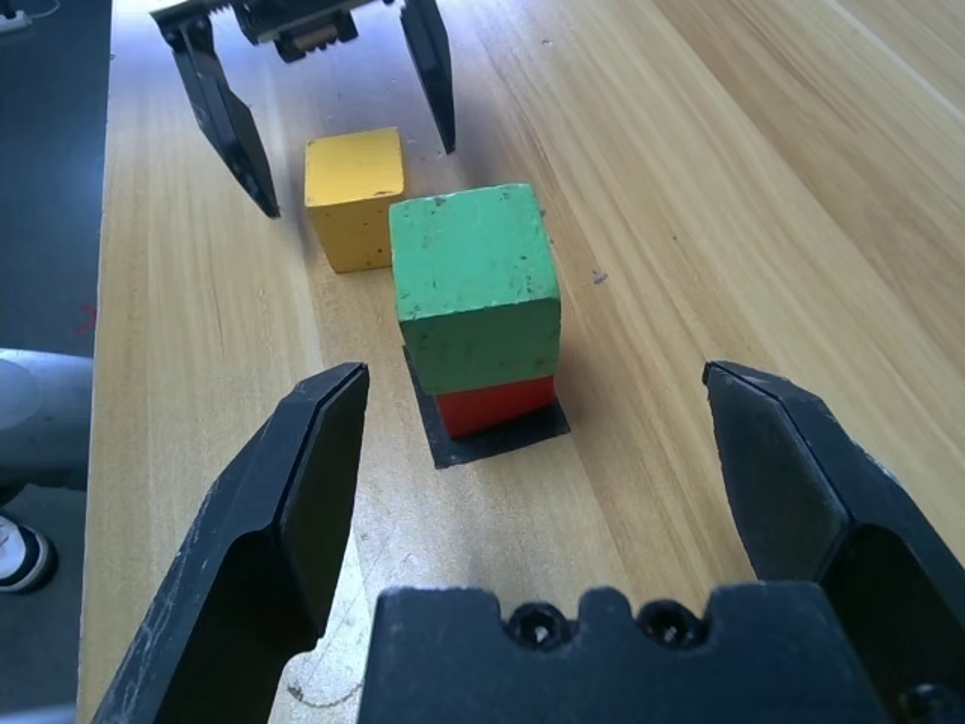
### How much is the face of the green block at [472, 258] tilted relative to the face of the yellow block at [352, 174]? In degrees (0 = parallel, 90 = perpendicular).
1 degree.

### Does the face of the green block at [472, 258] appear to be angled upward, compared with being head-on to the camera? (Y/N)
Y

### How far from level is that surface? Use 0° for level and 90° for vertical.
2 degrees.

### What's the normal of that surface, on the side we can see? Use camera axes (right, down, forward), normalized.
(-0.04, -0.50, -0.87)

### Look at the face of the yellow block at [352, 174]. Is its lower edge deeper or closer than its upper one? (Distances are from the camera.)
Closer.

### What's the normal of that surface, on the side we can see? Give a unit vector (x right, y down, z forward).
(-0.04, -0.48, -0.88)

